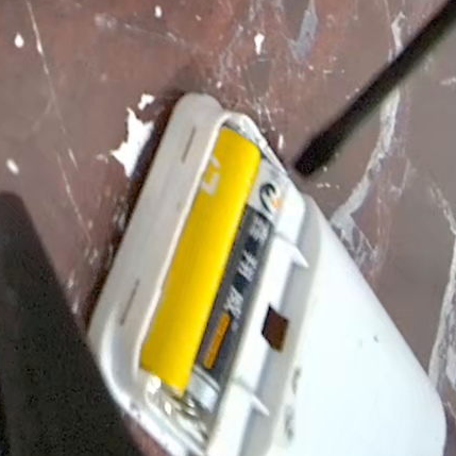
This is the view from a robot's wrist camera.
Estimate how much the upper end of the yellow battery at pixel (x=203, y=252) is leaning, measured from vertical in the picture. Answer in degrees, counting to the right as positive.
18

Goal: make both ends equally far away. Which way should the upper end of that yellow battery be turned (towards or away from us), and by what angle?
turn it towards us by 20°

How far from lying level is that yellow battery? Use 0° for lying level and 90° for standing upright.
2°

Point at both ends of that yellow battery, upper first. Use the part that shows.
(x=242, y=135) and (x=160, y=381)

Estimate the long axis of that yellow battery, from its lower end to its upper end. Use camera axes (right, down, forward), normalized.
[0.37, -0.85, 0.37]

